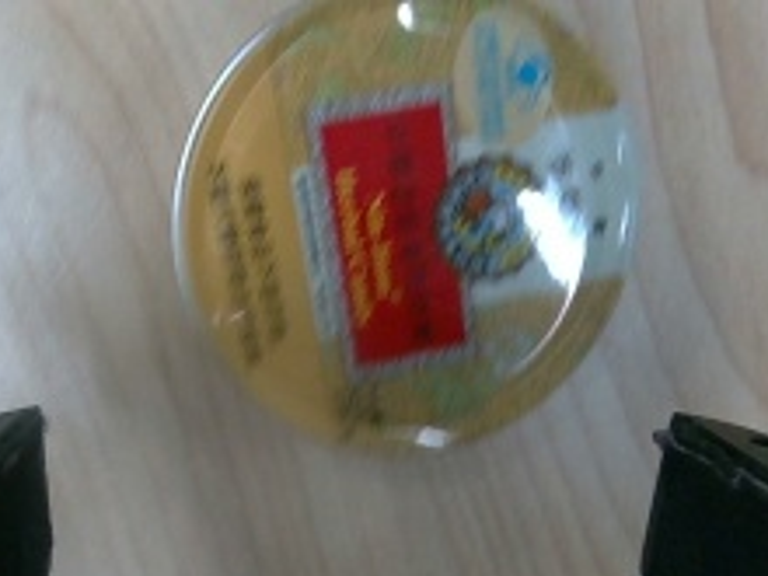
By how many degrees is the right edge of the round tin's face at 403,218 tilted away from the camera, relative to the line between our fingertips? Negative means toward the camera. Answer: 7
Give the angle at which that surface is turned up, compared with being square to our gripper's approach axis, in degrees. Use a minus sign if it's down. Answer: 0
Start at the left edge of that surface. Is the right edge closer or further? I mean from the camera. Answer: further
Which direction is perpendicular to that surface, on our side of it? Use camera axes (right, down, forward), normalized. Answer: [0.26, 0.15, -0.95]
